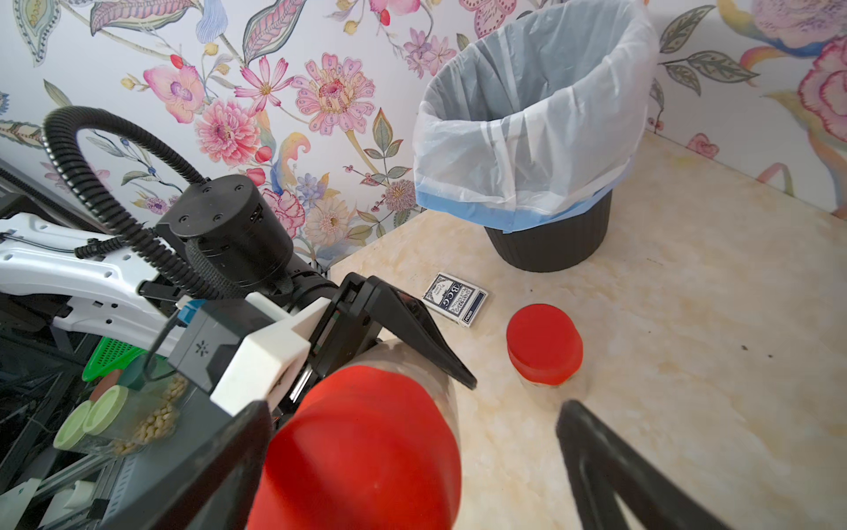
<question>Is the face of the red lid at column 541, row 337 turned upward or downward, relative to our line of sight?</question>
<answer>Up</answer>
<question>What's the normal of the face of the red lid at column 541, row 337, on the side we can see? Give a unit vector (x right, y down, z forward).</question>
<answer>(-0.38, -0.54, -0.75)</answer>
